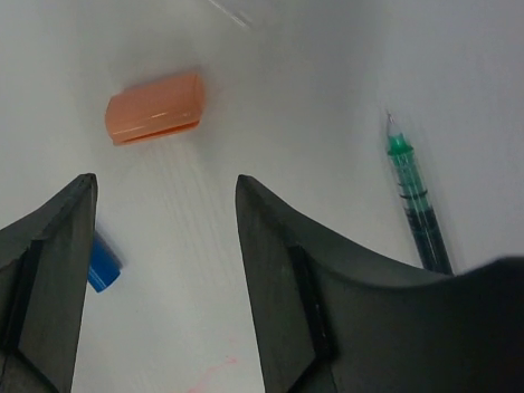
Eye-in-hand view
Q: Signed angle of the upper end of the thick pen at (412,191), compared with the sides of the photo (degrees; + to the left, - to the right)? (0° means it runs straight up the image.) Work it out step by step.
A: Ends: upper (388,113); lower (438,275)
Result: 17
